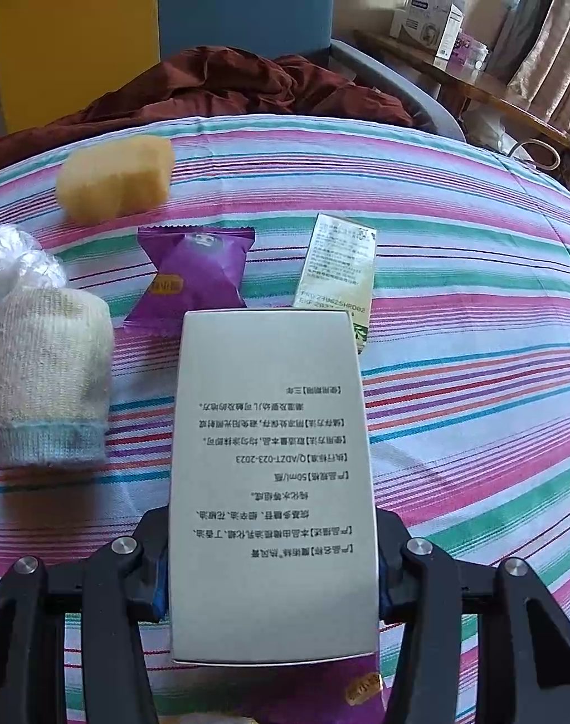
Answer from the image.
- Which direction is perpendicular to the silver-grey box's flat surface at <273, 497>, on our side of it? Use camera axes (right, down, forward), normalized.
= (0.06, -0.48, -0.88)
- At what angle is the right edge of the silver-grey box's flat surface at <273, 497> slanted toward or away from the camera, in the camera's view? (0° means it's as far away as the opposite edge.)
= Away by 2°.
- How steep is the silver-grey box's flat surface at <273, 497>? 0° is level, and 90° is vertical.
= 4°.
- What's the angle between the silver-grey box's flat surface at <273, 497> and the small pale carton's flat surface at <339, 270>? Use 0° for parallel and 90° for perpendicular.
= 3°.
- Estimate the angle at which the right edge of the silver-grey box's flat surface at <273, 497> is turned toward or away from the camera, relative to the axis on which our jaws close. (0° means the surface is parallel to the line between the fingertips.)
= Away by 1°.
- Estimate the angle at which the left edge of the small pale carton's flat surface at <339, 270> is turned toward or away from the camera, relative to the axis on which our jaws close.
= Toward by 4°.
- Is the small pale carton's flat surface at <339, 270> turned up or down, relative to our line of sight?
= Up.
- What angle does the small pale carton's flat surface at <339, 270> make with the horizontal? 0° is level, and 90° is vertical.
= 2°.
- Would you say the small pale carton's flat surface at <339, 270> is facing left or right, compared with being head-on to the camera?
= Right.
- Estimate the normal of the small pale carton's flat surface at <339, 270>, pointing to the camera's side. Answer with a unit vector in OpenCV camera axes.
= (0.10, -0.45, -0.89)
